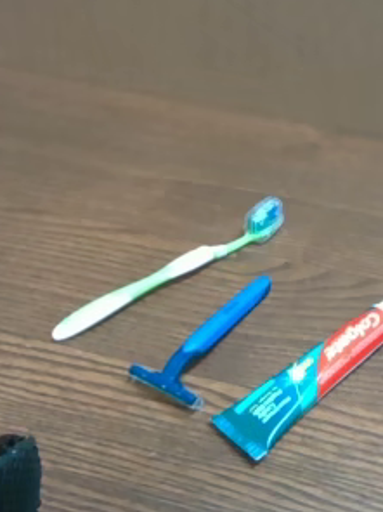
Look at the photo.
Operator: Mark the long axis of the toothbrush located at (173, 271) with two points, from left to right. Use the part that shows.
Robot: (50, 333) and (287, 215)
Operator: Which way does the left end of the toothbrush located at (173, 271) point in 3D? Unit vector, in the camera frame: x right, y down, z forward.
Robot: [-0.77, 0.38, -0.52]
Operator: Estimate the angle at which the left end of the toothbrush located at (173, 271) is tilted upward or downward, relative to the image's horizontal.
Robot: Down by 26°
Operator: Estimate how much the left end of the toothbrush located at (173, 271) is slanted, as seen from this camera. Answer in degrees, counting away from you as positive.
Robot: -31
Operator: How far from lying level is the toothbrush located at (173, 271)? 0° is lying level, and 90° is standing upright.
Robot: 1°
